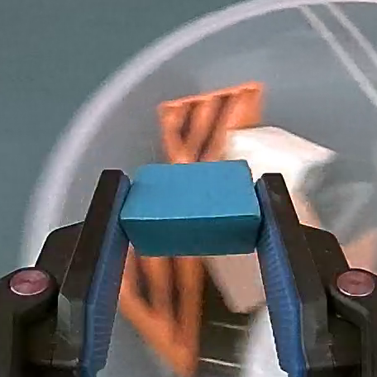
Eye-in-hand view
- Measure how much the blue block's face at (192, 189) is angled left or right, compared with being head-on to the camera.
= 7° left.
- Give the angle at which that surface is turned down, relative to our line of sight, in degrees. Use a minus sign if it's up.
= -53
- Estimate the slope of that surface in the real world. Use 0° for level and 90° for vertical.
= 21°.
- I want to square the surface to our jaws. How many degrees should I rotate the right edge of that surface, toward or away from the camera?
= Turn it 5° away from the camera.
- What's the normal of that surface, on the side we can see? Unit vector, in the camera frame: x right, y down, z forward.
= (-0.07, -0.80, -0.60)
